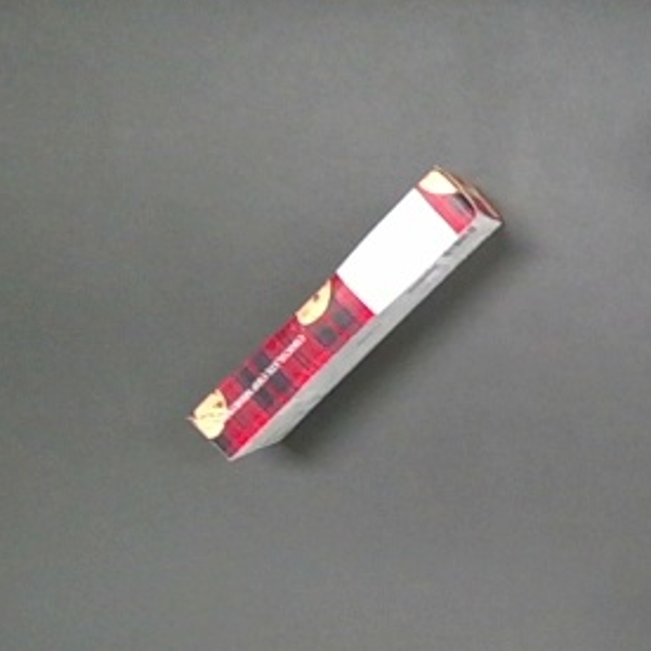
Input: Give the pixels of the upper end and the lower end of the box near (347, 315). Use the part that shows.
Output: (474, 186) and (217, 448)
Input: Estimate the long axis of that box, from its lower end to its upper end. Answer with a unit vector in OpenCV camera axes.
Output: [0.66, -0.70, -0.29]
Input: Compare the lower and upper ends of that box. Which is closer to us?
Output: Upper
